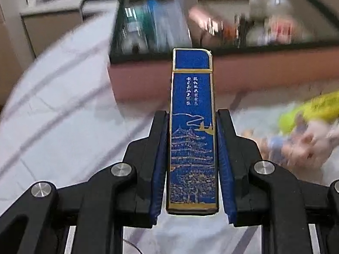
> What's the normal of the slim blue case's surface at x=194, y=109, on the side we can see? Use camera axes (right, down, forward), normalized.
[-0.10, -0.45, -0.89]
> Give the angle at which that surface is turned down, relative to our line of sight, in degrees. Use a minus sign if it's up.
-30
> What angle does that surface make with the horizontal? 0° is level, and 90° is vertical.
13°.
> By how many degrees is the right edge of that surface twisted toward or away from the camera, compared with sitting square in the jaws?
3° toward the camera.
